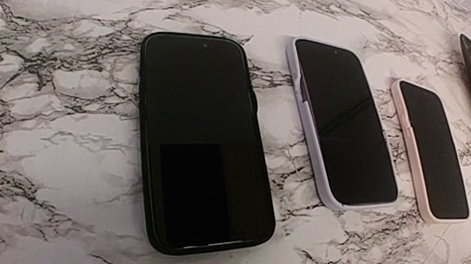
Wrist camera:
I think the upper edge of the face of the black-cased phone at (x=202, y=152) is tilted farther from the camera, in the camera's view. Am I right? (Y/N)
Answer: Y
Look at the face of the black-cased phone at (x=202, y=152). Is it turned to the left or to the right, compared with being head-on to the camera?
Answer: right
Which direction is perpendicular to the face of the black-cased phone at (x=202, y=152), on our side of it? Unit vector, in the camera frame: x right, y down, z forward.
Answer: [0.34, -0.44, -0.83]
